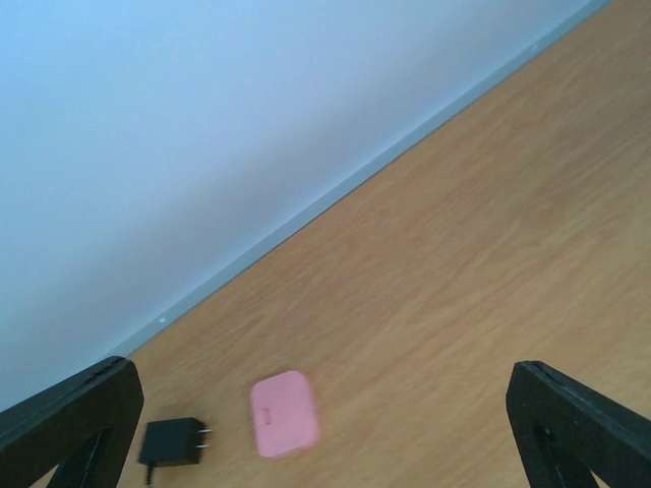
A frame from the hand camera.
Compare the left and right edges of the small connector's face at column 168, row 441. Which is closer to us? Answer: right
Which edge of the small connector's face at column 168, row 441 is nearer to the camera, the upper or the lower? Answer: lower
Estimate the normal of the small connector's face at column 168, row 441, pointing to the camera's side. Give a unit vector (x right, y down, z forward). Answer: (-0.30, -0.57, -0.77)
